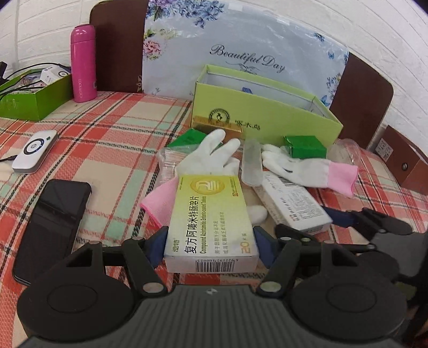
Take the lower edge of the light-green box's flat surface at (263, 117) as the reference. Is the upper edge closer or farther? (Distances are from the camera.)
Closer
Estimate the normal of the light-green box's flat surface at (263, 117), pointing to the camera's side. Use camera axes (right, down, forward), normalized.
[-0.08, 0.69, -0.72]
